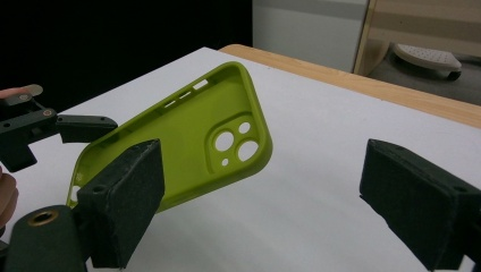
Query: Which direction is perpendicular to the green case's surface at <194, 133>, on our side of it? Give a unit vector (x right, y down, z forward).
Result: x=-0.47, y=-0.42, z=-0.78
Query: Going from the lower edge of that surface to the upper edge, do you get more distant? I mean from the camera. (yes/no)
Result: yes
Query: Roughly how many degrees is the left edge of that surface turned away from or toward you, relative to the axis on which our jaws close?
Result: 29° away
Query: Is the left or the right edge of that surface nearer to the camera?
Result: right
